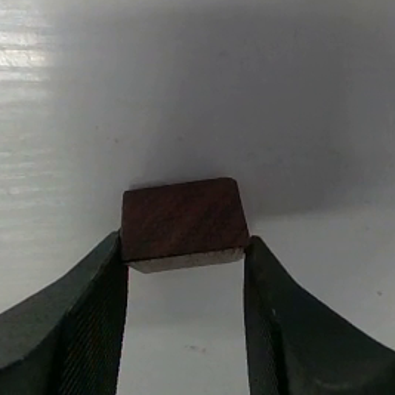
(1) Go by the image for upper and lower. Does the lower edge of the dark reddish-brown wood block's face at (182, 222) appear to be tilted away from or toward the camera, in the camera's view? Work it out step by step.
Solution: Normal (right, down, forward): [-0.08, -0.79, -0.61]
Result: Toward the camera.
